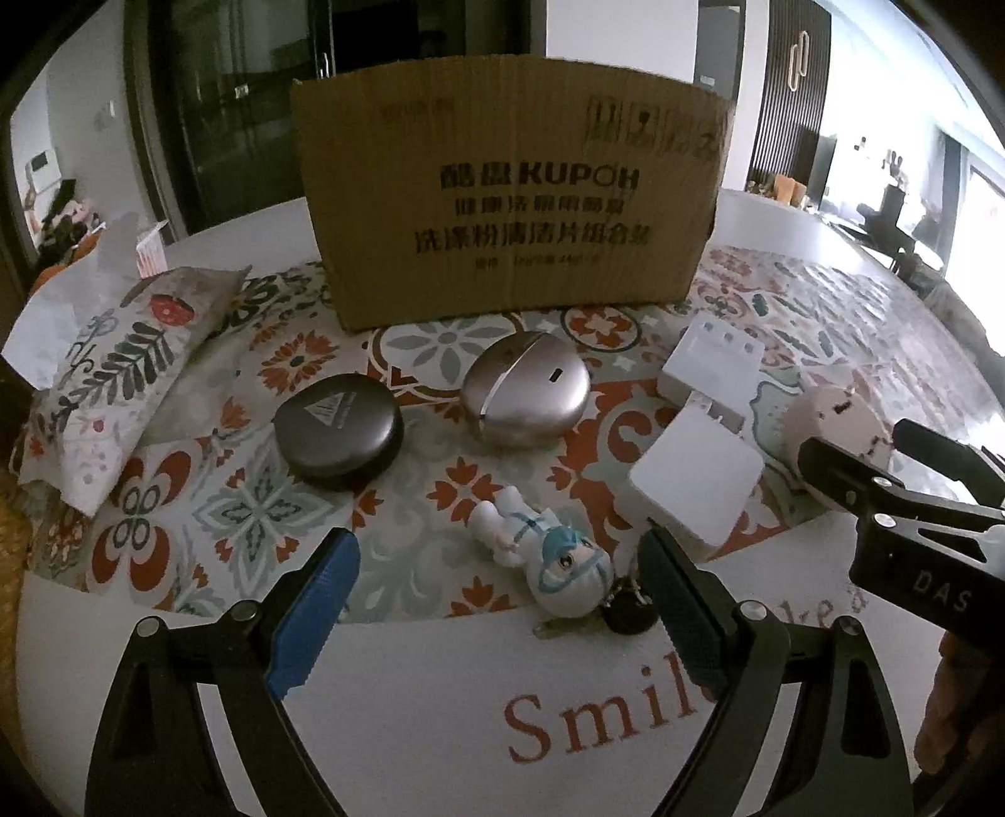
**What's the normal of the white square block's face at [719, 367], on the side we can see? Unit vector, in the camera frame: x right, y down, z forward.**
[0.00, -0.65, -0.76]

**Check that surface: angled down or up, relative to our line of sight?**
Up.

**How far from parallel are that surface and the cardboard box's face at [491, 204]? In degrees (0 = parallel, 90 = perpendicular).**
89°.

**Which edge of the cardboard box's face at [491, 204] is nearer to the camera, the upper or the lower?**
The upper edge.

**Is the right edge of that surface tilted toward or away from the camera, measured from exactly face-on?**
Away.

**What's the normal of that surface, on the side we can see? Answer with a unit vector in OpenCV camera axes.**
[0.17, 0.76, -0.63]

